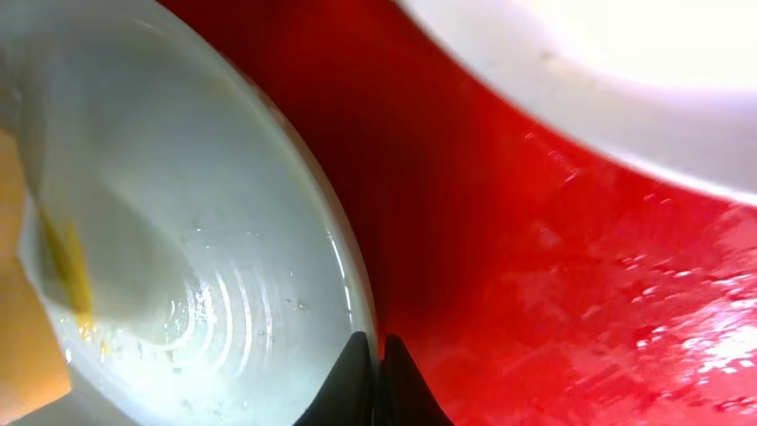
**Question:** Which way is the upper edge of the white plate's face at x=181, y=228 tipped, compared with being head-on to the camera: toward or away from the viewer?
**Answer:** toward

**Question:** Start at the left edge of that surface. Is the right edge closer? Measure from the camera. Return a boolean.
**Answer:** true

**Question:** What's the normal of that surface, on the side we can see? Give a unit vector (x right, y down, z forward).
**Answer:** (-0.29, 0.26, -0.92)

